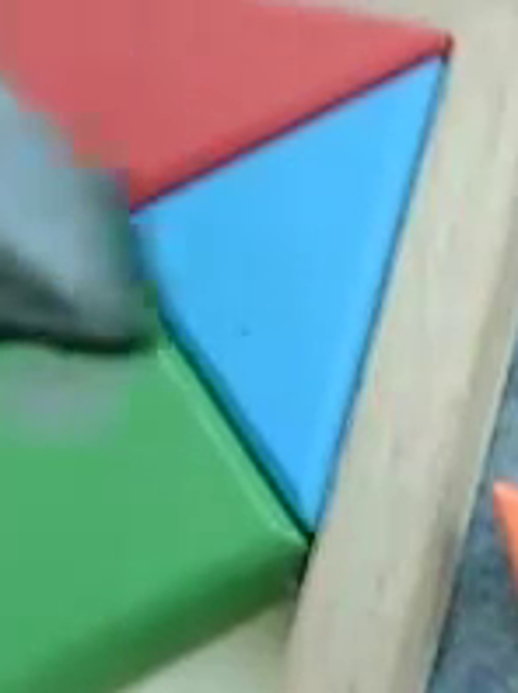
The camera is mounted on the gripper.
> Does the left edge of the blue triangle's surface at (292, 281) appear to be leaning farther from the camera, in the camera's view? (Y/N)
Y
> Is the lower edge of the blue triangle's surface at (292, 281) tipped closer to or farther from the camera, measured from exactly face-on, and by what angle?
Closer to the camera by 31 degrees
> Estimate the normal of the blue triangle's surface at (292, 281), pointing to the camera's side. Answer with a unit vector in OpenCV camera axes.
(-0.30, -0.46, -0.83)
